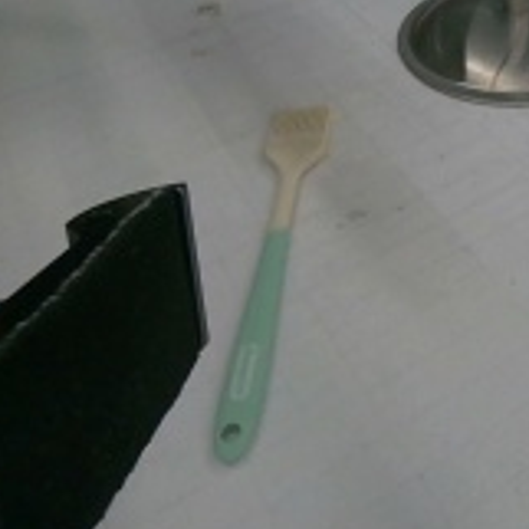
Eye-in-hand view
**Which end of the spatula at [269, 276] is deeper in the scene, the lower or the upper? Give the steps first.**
Ends: lower [230, 462]; upper [306, 105]
Axis, upper to lower (right, down, forward): [-0.15, 0.75, -0.64]
Result: upper

